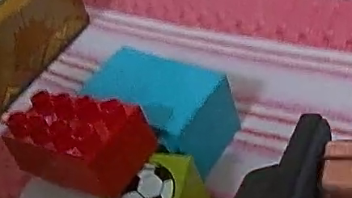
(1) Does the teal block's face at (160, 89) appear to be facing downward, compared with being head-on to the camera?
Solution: No.
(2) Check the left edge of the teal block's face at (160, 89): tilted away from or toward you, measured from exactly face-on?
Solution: Away.
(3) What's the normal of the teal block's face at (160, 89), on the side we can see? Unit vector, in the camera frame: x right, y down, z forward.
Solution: [-0.28, -0.72, -0.64]
